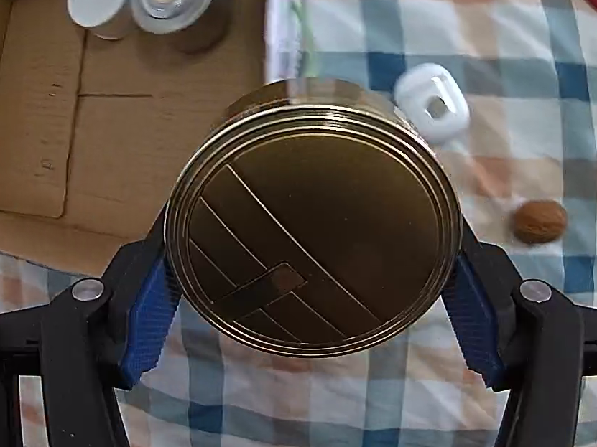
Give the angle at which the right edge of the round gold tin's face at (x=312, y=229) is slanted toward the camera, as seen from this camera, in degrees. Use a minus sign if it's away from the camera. 0
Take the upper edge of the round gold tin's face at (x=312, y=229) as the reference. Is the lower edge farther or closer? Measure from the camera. farther
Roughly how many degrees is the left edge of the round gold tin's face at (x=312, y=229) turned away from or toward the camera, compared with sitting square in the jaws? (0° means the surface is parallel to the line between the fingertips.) away from the camera by 1 deg
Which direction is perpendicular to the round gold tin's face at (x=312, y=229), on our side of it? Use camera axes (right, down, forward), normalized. x=-0.03, y=0.42, z=-0.91
